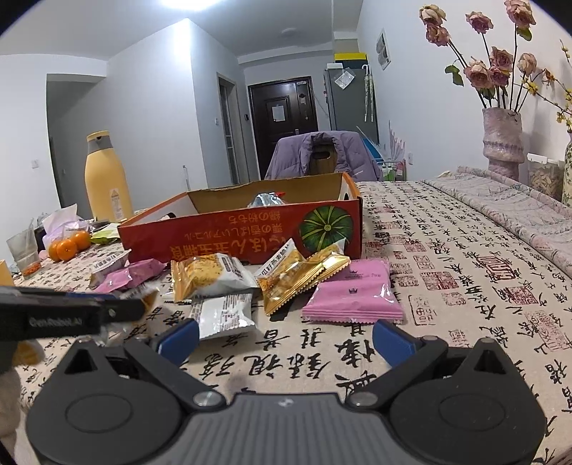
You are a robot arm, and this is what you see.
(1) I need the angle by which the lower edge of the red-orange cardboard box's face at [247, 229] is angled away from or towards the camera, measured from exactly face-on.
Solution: 23° away
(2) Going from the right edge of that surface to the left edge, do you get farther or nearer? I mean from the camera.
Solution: farther
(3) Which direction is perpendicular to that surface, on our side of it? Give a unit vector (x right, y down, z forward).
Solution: (-0.13, 0.39, -0.91)
